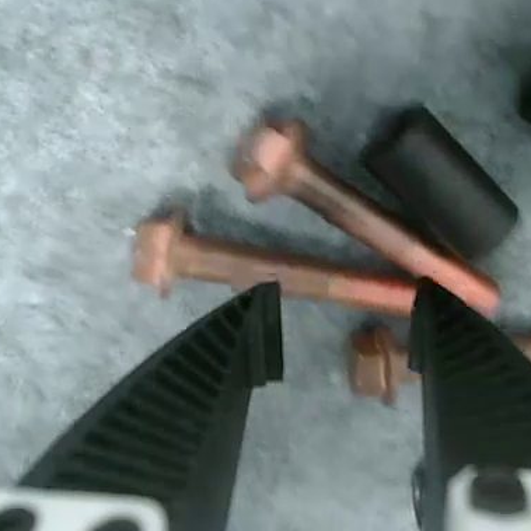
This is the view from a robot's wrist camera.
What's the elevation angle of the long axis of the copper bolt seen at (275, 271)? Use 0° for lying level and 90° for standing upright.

6 degrees

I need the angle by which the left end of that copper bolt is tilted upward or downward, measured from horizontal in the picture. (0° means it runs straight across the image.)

11 degrees upward

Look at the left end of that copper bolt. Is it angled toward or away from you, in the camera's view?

Toward me

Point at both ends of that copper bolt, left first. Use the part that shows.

(134, 244) and (413, 297)

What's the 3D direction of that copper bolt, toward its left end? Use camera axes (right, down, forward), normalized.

(-0.96, -0.19, -0.22)

